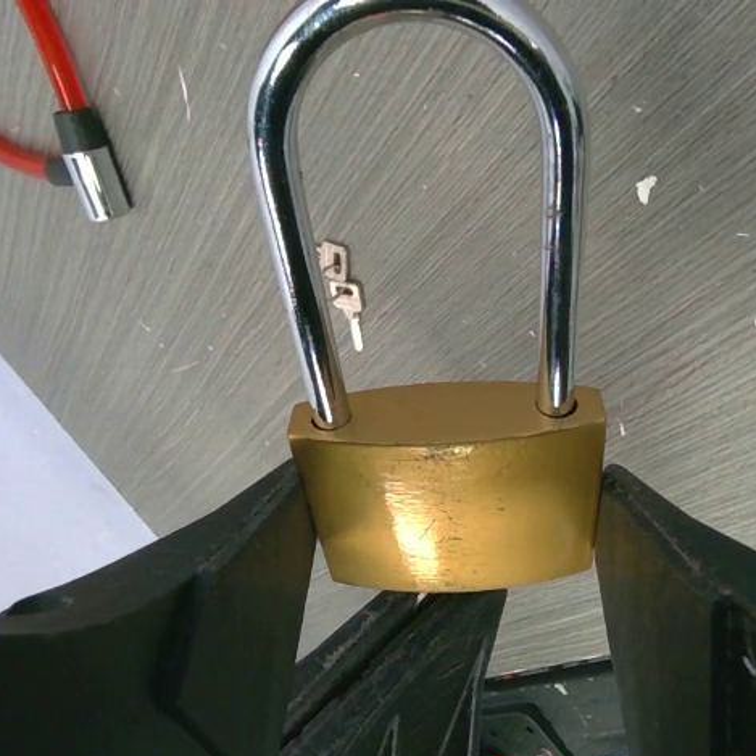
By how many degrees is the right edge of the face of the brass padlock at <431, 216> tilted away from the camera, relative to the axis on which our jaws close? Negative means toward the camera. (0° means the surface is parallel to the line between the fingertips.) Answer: -31
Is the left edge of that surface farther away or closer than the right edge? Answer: Farther away.
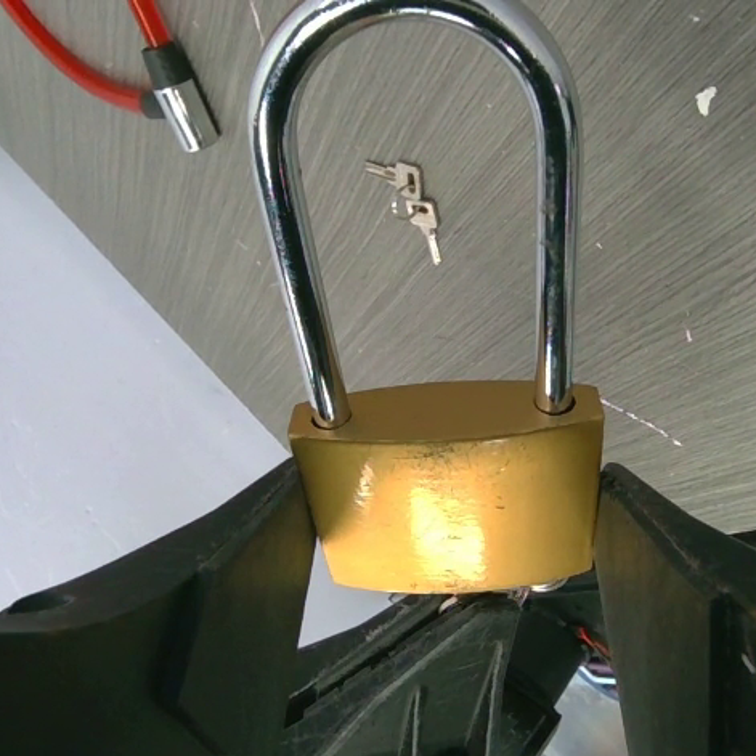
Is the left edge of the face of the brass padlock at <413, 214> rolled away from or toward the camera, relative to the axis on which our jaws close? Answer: Away.
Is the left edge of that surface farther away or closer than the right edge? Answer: Farther away.
